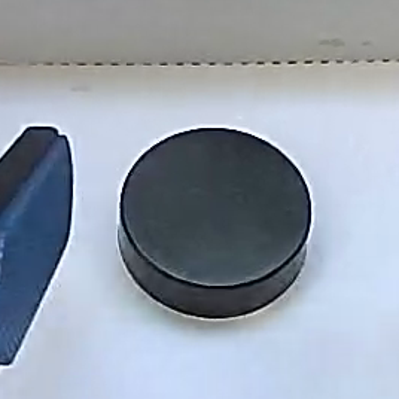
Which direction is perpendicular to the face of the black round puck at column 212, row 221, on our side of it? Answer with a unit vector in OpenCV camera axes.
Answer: [0.05, -0.47, -0.88]
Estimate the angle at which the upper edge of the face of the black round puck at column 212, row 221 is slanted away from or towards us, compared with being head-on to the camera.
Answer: Away by 27 degrees
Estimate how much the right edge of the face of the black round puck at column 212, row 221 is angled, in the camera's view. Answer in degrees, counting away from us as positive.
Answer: 4
